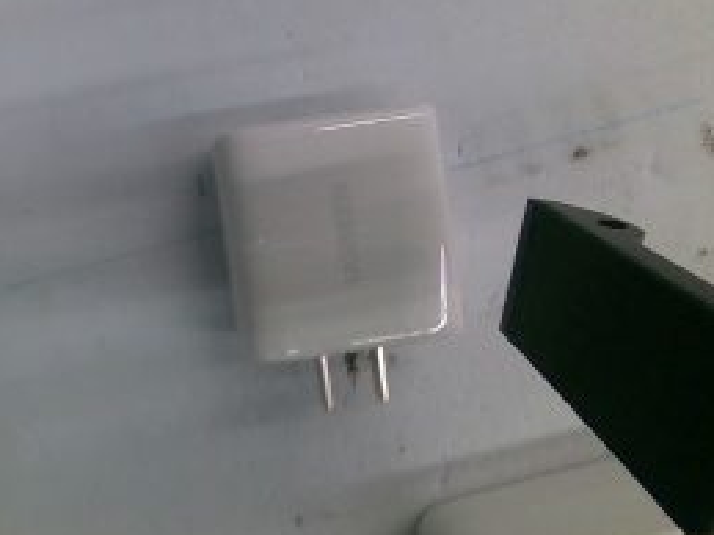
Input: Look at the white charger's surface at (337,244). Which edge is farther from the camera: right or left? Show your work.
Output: Normal (right, down, forward): x=0.29, y=0.13, z=-0.95
Result: The right edge
